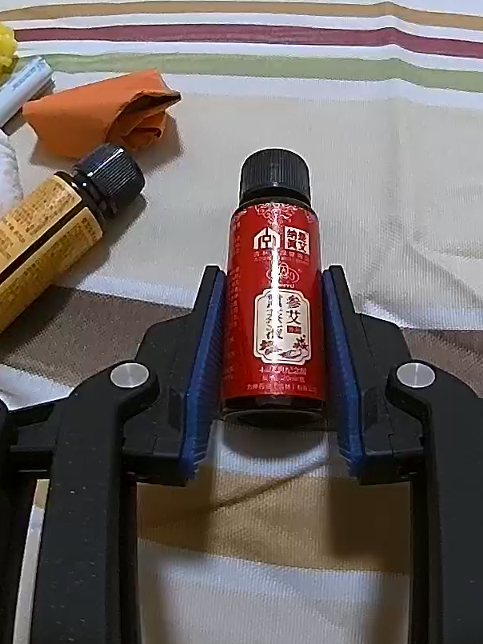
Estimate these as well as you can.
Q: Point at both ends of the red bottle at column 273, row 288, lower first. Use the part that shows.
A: column 277, row 427 and column 270, row 149
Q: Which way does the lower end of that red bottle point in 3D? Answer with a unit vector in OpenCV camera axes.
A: (-0.01, 0.93, -0.37)
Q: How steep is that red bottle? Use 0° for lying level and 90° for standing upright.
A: 1°.
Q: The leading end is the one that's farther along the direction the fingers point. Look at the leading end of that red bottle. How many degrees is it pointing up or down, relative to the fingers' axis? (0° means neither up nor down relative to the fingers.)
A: 34° up.
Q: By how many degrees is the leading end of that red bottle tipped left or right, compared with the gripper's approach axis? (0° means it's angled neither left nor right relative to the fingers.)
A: 2° left.
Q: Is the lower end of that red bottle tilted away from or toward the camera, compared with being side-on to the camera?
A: Toward.
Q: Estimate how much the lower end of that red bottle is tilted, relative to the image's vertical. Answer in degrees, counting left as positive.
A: -1
